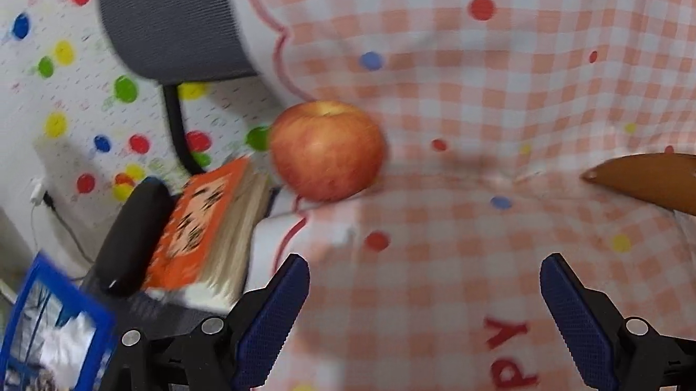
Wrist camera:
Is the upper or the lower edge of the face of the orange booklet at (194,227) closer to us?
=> lower
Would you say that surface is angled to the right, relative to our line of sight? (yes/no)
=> no
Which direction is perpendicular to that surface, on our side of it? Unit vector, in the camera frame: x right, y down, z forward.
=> (-0.43, -0.62, -0.65)
